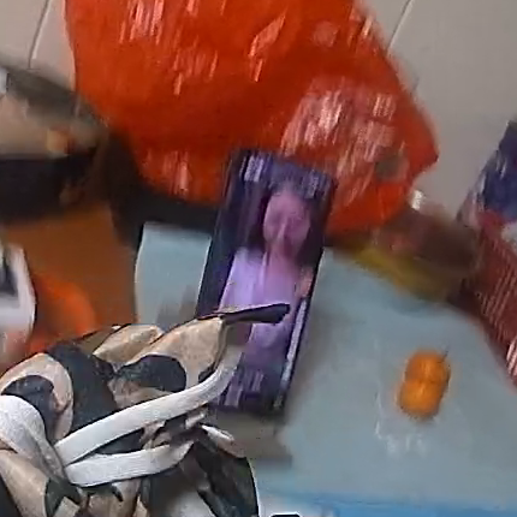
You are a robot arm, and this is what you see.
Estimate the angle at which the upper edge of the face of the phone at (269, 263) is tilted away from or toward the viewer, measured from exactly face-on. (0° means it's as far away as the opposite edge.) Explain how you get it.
Normal (right, down, forward): (0.44, 0.10, -0.89)
Result: Toward the viewer by 7°.
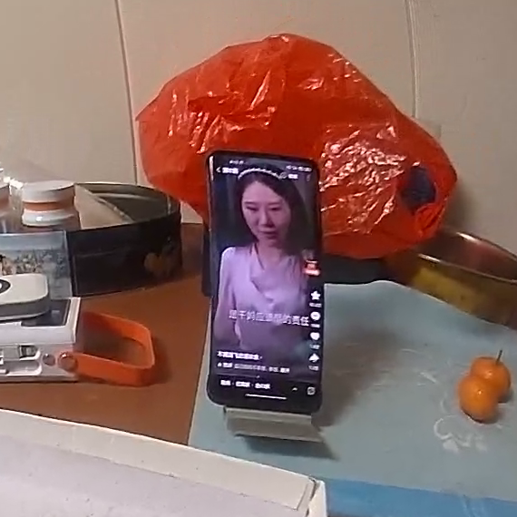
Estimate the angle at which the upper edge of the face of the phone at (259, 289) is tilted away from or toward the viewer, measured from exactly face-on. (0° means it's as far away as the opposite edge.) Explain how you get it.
Normal (right, down, forward): (0.13, -0.16, -0.98)
Result: Away from the viewer by 6°.
